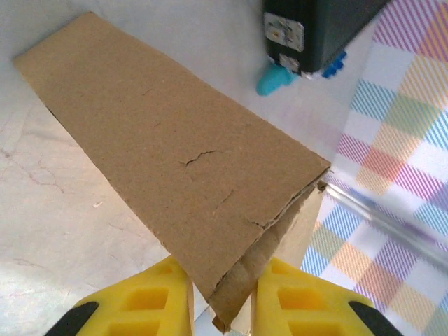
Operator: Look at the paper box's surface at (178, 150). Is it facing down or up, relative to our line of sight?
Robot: Up.
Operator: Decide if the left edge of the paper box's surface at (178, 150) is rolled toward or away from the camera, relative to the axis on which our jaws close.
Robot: Away.
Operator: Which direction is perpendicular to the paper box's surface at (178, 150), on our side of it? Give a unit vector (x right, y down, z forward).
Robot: [-0.16, -0.50, -0.85]
